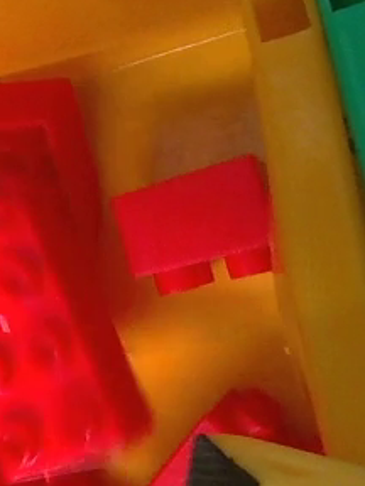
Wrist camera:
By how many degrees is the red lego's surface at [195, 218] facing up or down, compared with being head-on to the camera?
1° down
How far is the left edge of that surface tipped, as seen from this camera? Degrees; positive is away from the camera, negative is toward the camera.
10
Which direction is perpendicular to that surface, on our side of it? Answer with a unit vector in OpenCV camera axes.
(-0.19, 0.06, -0.98)
